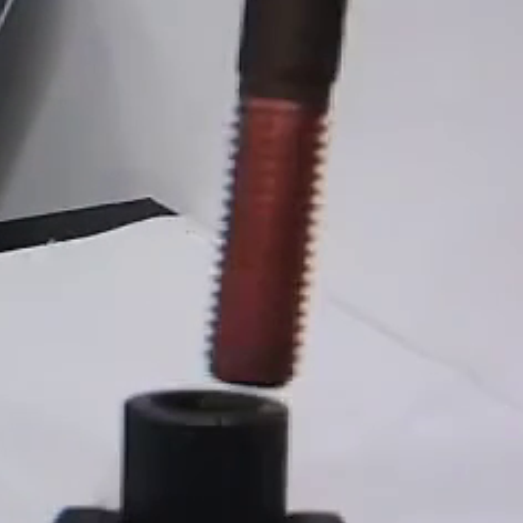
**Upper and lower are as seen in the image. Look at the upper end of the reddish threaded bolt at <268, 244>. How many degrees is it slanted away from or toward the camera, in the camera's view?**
6° toward

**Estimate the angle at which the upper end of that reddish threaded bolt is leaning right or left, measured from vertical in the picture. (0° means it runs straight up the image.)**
7° right

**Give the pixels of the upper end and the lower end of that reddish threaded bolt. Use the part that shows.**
<286, 100> and <250, 386>

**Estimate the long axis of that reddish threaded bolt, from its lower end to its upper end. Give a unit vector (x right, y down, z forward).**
(0.12, -0.99, -0.12)

